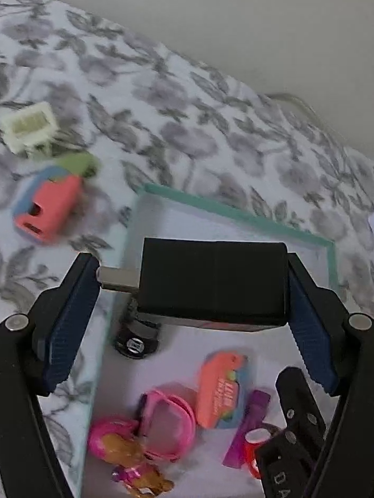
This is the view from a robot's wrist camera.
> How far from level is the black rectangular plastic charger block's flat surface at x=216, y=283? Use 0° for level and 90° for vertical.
18 degrees
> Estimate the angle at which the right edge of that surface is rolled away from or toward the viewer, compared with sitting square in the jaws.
2 degrees away
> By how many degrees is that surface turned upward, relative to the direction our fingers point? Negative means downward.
45
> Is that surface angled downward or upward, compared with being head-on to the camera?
up
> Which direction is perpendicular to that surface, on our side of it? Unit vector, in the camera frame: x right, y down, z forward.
x=0.06, y=-0.29, z=-0.96
